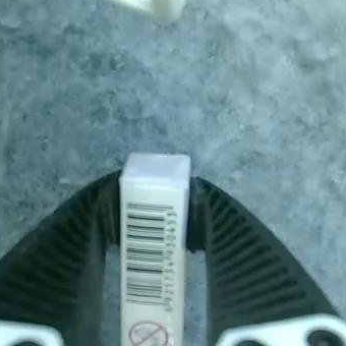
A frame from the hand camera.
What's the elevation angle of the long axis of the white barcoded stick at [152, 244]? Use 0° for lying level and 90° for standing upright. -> 8 degrees
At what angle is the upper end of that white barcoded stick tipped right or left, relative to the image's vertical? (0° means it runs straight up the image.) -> Right by 1 degree
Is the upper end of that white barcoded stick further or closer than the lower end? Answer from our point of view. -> Closer
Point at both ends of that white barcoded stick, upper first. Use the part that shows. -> [154, 154] and [151, 345]
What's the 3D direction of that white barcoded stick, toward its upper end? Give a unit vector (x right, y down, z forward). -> x=0.02, y=-0.93, z=-0.37
